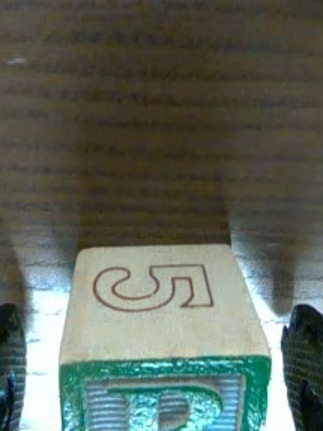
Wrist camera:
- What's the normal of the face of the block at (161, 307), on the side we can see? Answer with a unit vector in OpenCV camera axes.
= [-0.01, -0.88, -0.47]
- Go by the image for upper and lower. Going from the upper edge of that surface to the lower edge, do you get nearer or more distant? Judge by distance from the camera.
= nearer
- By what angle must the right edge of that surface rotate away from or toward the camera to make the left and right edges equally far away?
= 0°
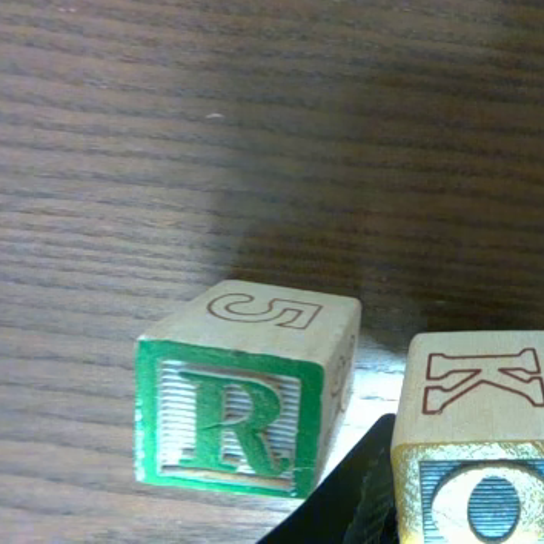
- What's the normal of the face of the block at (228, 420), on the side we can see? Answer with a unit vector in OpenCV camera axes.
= [-0.33, 0.24, -0.91]
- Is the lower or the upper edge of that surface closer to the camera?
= upper
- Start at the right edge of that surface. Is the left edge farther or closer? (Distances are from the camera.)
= farther
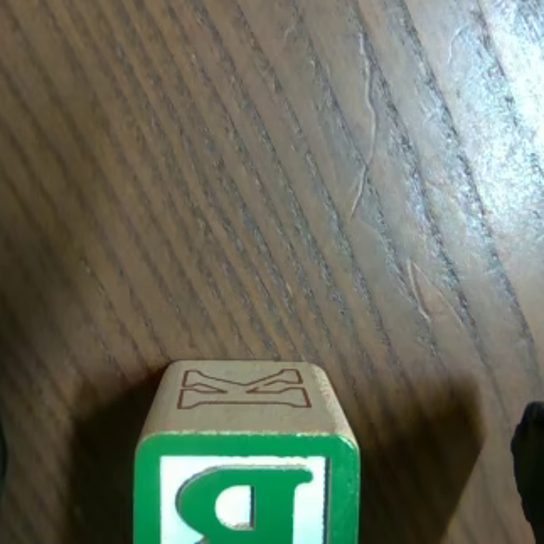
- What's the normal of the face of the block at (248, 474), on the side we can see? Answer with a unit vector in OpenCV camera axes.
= [0.06, 0.14, -0.99]
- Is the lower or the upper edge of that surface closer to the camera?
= upper
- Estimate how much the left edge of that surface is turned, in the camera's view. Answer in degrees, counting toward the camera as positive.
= 1
